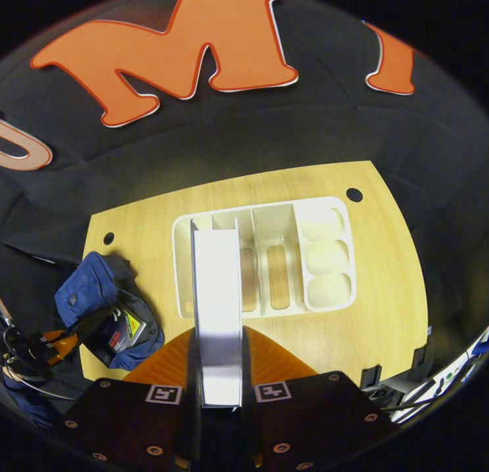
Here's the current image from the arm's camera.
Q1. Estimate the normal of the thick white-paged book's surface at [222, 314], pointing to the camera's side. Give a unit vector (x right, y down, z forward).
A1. [0.13, -0.16, -0.98]

